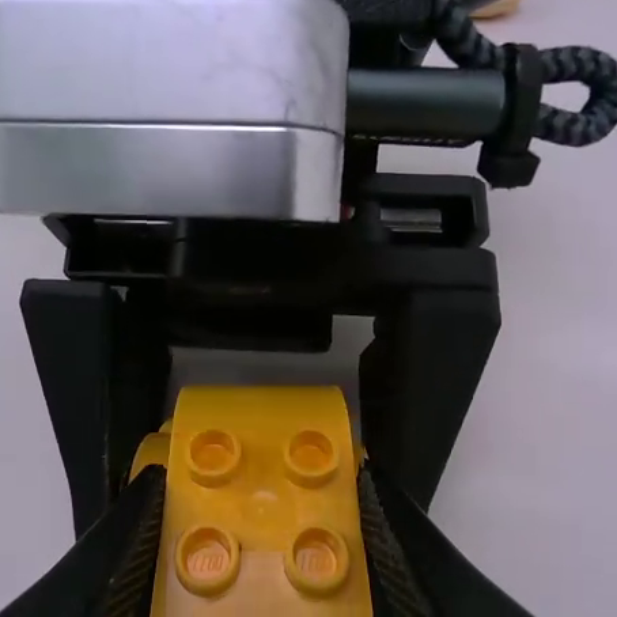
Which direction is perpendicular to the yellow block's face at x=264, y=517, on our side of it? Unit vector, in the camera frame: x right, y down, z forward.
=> (0.10, -0.67, -0.74)
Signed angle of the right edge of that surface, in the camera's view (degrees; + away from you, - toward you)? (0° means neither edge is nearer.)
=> 3
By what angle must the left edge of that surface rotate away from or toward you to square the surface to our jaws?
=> Turn it 3° away from me
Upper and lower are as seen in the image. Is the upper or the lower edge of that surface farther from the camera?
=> Upper
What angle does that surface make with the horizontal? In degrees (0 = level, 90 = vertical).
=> 3°
